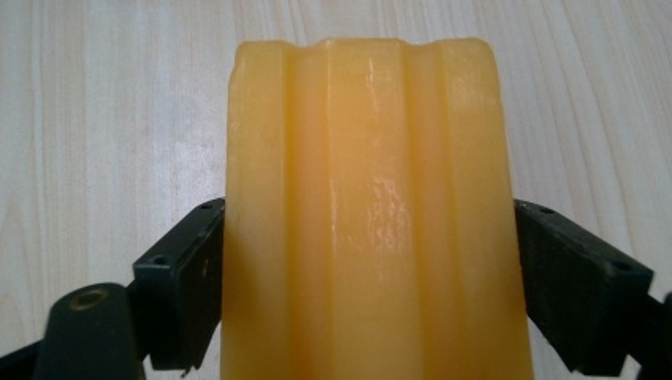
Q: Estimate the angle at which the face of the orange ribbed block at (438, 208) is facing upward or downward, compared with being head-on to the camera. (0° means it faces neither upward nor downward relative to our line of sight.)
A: Upward by 7°.
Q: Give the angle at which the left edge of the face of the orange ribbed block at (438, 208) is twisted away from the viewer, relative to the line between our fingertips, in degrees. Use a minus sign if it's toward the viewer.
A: 1
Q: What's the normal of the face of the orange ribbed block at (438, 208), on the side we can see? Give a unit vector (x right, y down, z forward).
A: (0.00, -0.16, -0.99)
